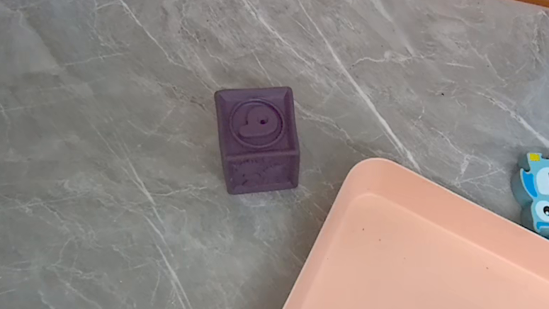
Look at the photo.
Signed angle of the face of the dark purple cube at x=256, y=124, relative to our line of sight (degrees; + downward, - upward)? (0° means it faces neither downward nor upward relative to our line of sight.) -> -27
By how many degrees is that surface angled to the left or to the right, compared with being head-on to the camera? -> 5 degrees left
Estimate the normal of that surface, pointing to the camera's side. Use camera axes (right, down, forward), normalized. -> x=-0.05, y=-0.41, z=-0.91
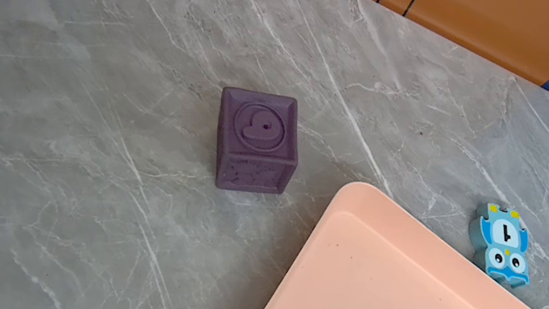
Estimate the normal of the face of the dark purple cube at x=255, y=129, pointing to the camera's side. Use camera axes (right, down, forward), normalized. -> x=0.17, y=-0.39, z=-0.91
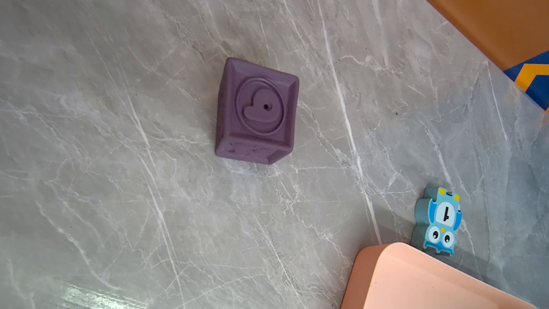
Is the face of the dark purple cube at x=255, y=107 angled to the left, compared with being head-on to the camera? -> no
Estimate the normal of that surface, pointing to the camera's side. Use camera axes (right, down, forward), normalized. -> x=0.32, y=-0.19, z=-0.93
